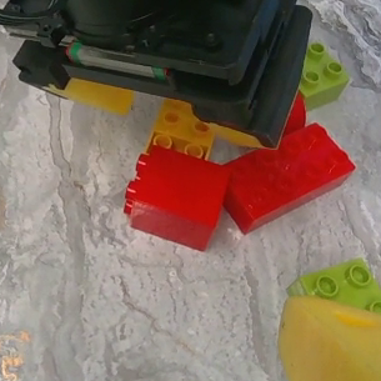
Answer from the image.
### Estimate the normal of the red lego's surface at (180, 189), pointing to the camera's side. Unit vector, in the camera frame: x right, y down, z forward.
[0.14, -0.43, -0.89]

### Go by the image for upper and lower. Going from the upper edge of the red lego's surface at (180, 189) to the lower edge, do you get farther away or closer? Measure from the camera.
closer

